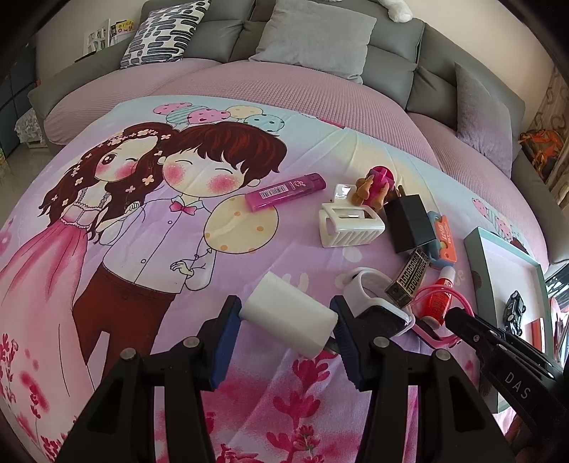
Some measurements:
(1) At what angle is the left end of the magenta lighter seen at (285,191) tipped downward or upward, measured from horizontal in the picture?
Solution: 19° down
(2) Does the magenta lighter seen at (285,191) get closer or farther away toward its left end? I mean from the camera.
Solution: closer
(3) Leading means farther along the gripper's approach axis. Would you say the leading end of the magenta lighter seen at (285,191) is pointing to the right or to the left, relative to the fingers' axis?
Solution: right
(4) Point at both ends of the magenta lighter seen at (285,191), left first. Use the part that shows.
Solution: (246,205) and (324,179)
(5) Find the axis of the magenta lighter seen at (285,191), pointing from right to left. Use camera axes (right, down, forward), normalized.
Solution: (-0.86, 0.36, -0.37)
